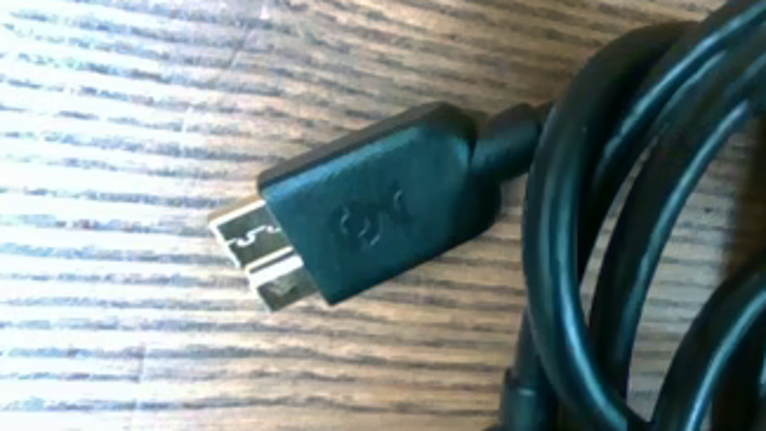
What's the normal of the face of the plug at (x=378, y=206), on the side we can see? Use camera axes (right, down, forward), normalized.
x=-0.01, y=0.30, z=-0.95
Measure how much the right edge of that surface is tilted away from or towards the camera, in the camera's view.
1 degree towards.
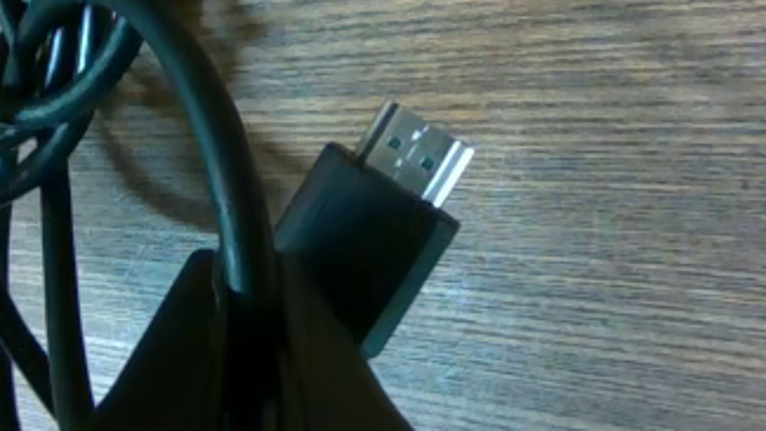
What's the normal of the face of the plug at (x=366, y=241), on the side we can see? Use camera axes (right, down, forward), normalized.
x=-0.12, y=0.14, z=-0.98
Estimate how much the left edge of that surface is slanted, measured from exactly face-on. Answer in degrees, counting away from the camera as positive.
8
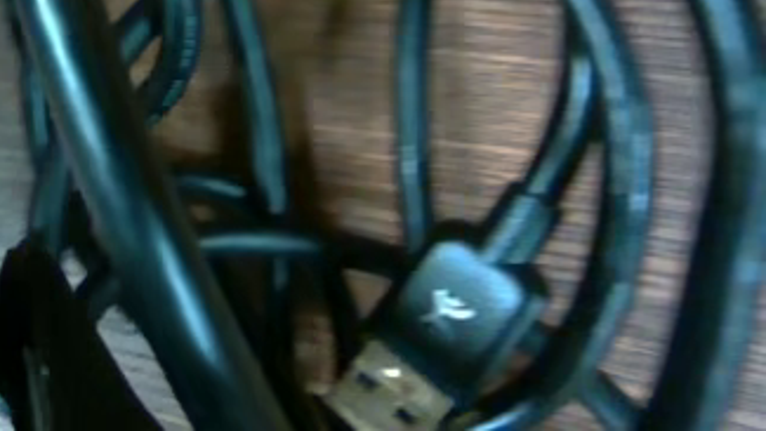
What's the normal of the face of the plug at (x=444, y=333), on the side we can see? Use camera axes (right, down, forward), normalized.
x=-0.01, y=0.11, z=-0.99
